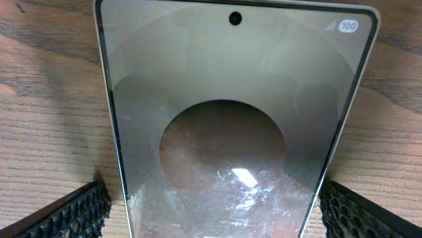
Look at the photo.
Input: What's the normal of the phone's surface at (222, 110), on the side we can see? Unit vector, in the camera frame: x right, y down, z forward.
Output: (-0.01, 0.43, -0.90)
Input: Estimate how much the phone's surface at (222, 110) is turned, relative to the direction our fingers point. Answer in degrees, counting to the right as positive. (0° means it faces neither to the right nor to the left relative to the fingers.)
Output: 0
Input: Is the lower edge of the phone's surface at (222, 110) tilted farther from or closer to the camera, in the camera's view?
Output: Farther
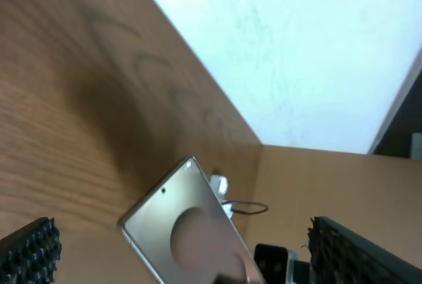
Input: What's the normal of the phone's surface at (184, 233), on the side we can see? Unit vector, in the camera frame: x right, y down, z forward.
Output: (0.73, -0.14, -0.67)
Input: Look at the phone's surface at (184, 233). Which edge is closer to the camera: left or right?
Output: Left
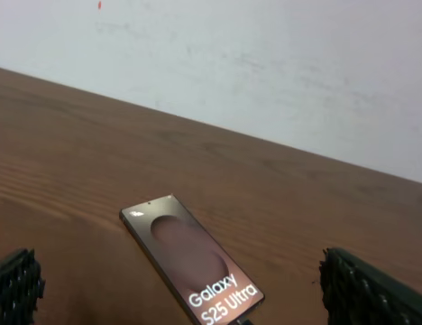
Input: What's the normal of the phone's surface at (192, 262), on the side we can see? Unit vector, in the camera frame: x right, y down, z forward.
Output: (0.28, -0.81, -0.51)
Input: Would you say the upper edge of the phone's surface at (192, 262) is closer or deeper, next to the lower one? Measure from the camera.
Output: Deeper
